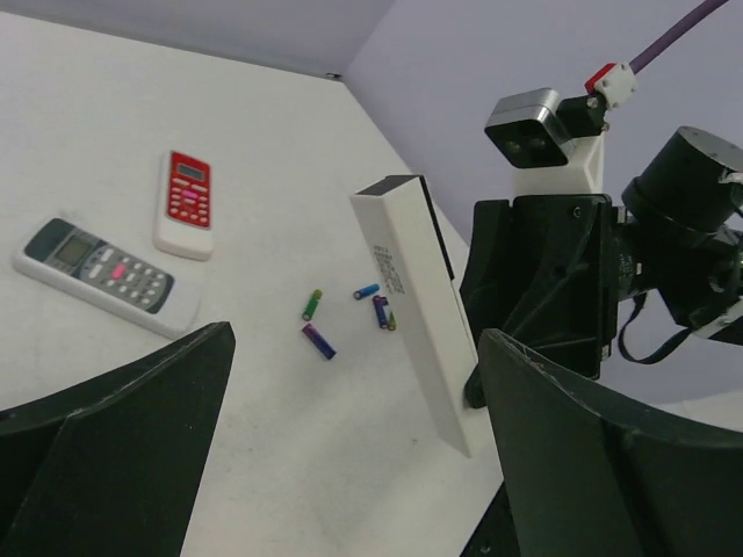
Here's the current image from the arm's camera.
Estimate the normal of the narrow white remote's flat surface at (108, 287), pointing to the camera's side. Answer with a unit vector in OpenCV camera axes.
x=0.62, y=-0.52, z=-0.58
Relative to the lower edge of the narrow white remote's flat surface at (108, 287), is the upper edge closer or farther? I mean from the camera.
Farther
